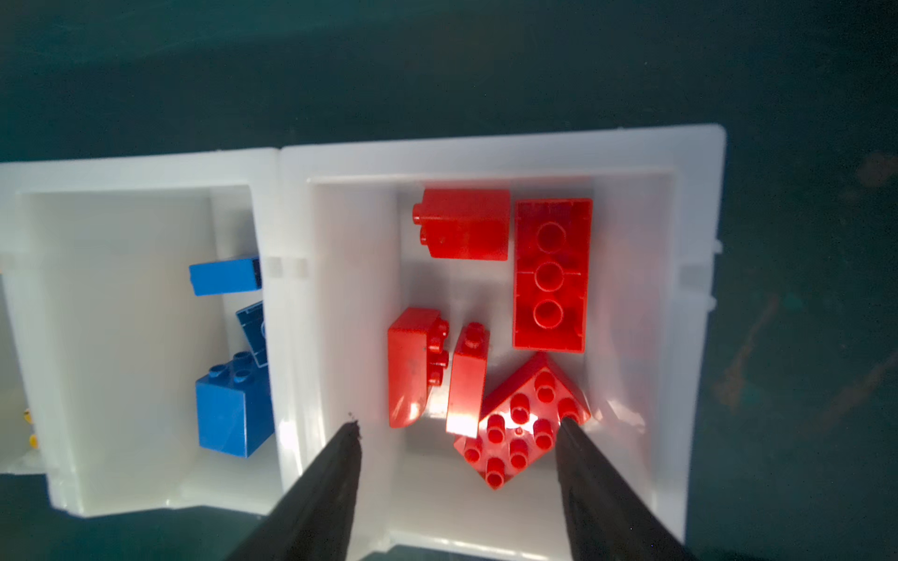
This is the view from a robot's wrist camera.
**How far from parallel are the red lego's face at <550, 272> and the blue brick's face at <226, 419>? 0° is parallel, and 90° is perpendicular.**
4°

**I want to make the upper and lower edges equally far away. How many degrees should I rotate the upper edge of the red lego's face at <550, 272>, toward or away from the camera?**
Turn it away from the camera by 11°

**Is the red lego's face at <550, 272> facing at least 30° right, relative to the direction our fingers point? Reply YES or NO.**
NO

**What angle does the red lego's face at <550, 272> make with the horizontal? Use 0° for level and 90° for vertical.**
3°

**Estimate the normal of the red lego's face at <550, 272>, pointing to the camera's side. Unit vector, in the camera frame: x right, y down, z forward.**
(-0.24, 0.21, -0.95)

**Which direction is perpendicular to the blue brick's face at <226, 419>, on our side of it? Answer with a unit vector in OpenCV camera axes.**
(-0.18, 0.21, -0.96)

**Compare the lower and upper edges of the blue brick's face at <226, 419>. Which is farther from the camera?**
Lower

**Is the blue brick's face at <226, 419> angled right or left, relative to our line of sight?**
Left

